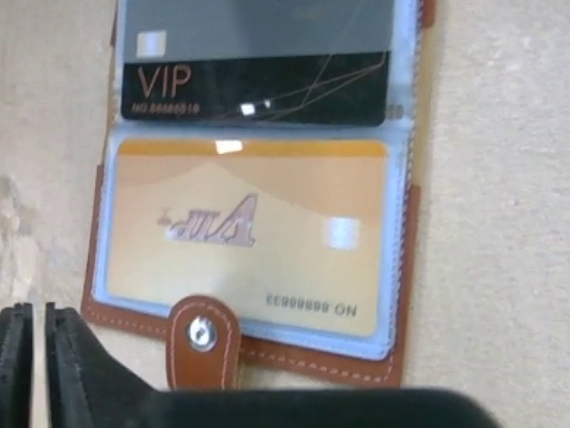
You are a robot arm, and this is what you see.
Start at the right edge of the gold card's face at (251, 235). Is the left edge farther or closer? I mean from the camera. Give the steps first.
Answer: Normal (right, down, forward): (-0.30, -0.06, -0.95)
Result: Farther
